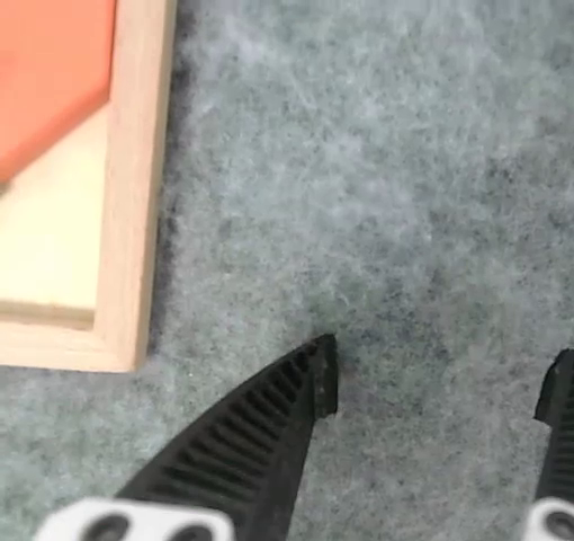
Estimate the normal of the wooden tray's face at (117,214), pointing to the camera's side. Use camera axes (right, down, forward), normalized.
(-0.03, 0.15, -0.99)

